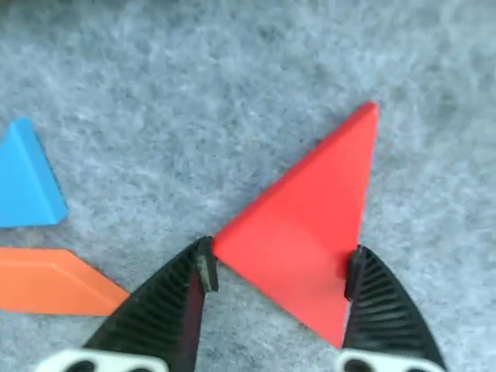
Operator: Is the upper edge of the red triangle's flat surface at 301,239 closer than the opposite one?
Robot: yes
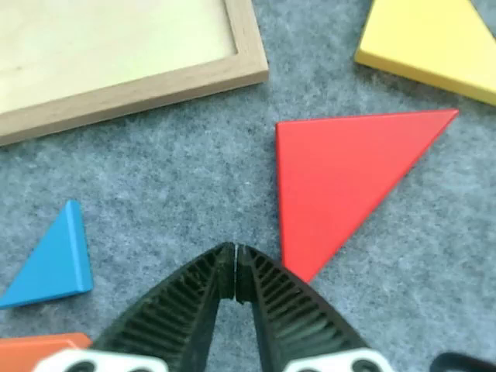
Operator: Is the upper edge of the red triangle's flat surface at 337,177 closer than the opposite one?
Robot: no
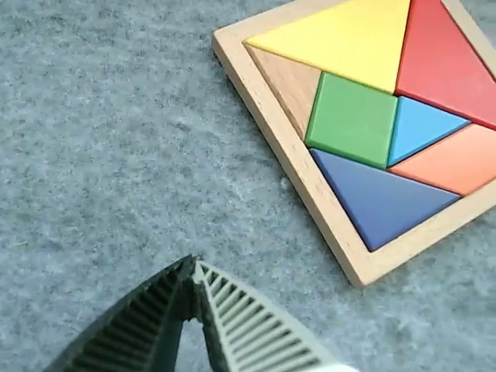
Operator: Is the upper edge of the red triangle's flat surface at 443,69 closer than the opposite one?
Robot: no
